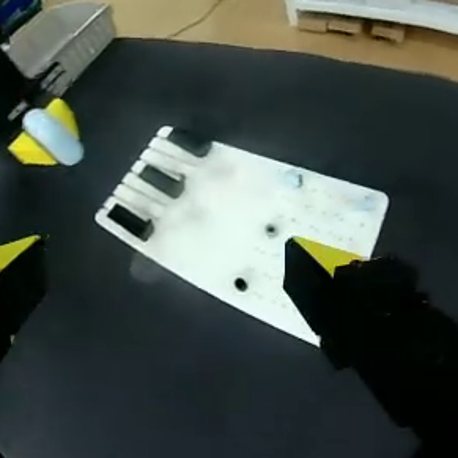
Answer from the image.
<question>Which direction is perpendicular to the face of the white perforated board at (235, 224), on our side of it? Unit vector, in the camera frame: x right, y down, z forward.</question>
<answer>(-0.23, -0.38, -0.90)</answer>
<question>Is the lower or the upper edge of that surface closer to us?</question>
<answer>the lower edge</answer>
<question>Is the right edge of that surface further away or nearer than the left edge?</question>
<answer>nearer</answer>
